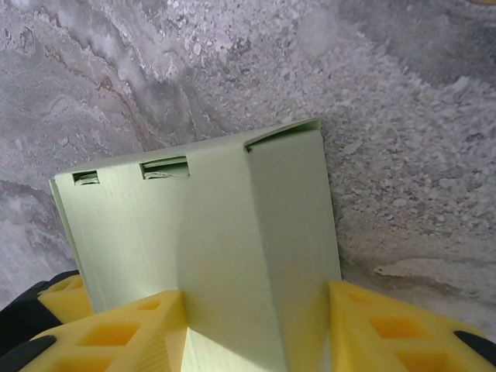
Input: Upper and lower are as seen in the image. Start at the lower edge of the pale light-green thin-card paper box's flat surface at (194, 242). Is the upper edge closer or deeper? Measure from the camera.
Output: closer
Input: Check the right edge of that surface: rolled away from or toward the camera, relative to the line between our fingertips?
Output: toward the camera
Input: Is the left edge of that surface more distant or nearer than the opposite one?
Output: more distant
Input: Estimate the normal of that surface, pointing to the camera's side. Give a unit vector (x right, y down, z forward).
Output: x=-0.56, y=0.26, z=-0.79
